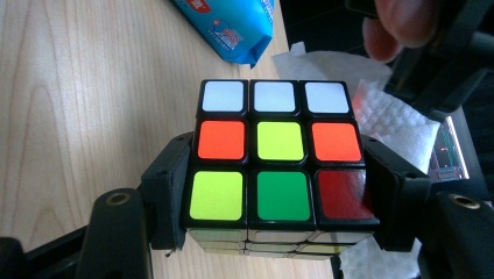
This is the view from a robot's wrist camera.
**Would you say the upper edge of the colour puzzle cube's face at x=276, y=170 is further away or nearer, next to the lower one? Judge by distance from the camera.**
further away

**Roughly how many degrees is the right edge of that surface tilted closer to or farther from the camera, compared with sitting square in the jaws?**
closer by 1°

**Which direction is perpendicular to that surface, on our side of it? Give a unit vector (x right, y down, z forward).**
x=-0.01, y=-0.47, z=-0.88

